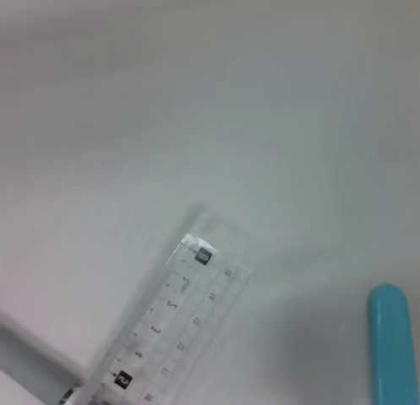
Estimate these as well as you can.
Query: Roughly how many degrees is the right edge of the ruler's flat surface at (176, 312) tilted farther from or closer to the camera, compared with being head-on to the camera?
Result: Closer by 8°.
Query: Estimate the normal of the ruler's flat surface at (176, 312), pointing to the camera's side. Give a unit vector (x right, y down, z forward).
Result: [-0.08, -0.28, -0.96]
